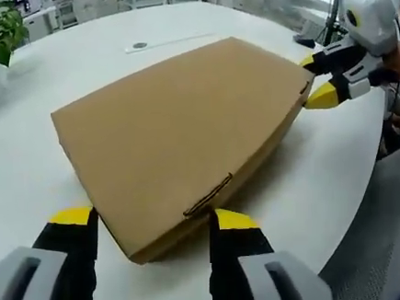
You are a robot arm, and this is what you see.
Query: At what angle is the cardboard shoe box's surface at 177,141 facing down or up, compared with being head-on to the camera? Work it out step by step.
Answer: Normal (right, down, forward): [0.07, -0.61, -0.79]
Result: 40 degrees up
